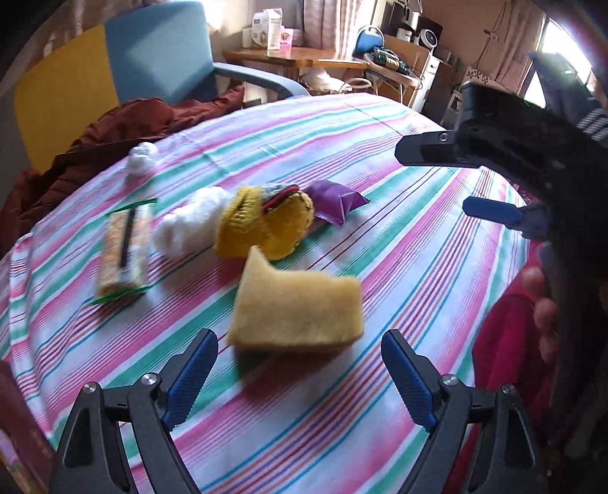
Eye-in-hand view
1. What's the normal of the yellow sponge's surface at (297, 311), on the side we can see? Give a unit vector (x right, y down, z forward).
(-0.02, -0.37, -0.93)
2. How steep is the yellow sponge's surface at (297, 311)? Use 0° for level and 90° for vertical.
16 degrees
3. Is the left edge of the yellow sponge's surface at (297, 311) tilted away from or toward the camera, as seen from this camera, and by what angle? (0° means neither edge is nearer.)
away from the camera by 3 degrees
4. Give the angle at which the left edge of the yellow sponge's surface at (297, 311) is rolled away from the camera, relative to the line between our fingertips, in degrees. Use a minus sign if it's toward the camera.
3
